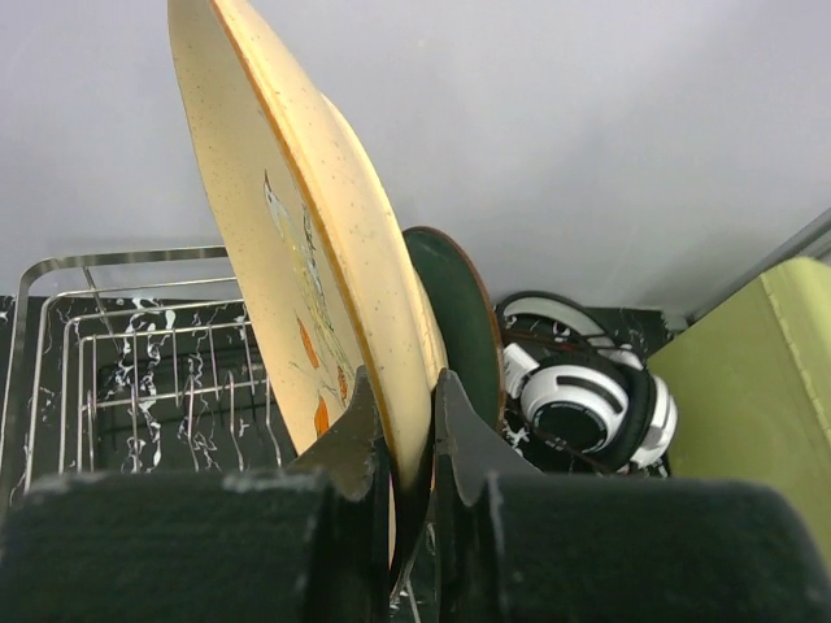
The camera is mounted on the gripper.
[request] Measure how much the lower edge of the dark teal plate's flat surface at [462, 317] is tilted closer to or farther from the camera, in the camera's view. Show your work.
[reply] Normal (right, down, forward): (-0.87, 0.03, -0.48)
Result: Farther by 4°
